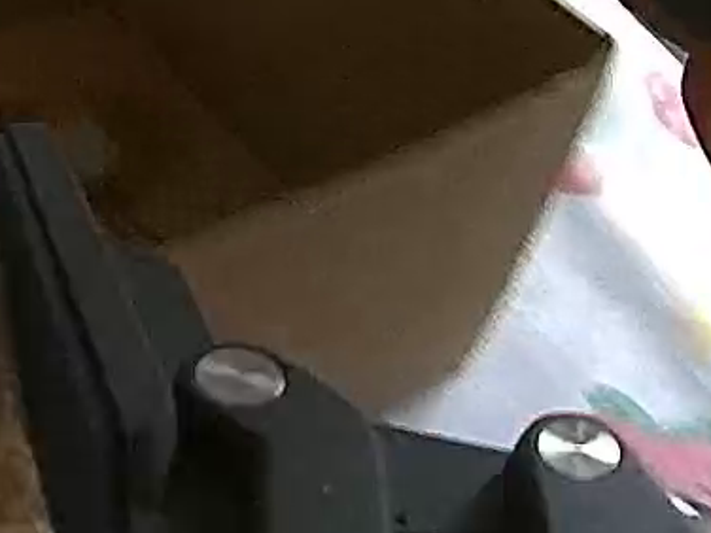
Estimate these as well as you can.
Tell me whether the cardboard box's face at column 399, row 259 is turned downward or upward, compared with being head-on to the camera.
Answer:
Down
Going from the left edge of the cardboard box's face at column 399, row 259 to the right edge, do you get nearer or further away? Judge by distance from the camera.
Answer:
Further away
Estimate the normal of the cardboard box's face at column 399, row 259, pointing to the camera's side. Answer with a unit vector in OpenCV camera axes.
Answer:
[0.62, 0.68, -0.39]
